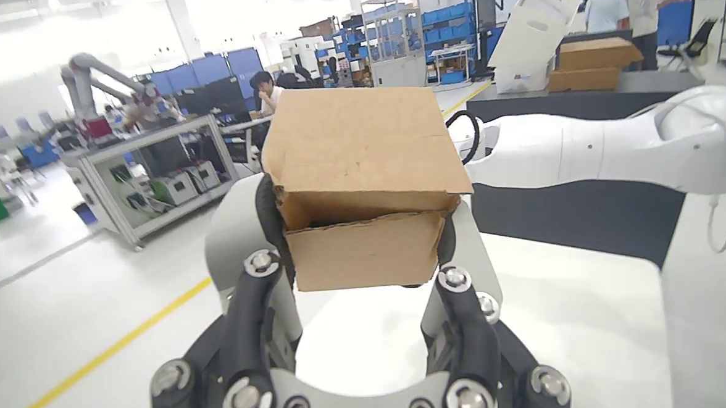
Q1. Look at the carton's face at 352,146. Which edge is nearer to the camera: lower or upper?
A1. Lower.

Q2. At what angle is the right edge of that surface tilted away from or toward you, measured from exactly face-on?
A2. 1 deg away.

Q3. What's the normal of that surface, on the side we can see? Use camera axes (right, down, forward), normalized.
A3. [0.03, -0.64, -0.77]

